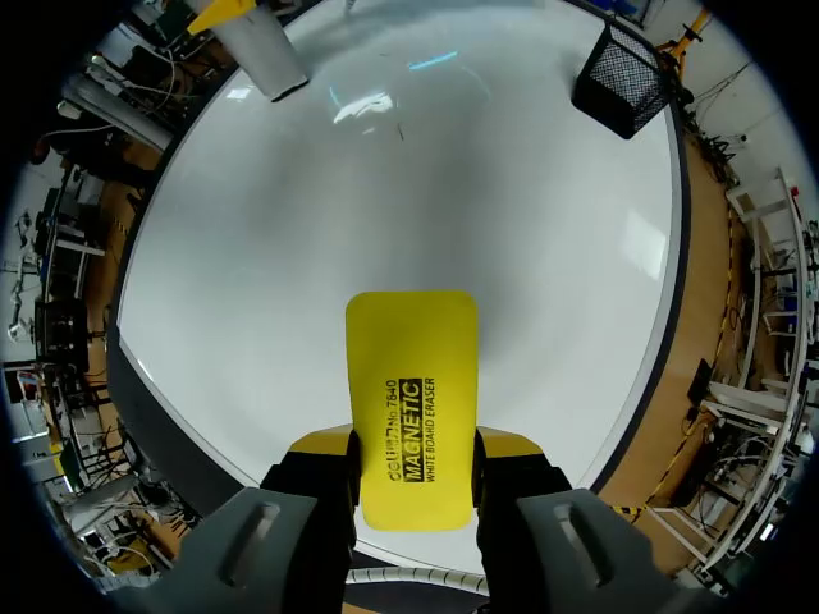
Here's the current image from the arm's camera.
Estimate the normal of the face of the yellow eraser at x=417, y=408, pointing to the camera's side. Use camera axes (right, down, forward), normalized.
[-0.03, -0.09, -1.00]
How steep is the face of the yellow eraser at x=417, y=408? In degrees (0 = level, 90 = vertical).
5°
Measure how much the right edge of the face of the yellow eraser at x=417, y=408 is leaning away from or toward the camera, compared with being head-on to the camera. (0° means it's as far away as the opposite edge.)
0°
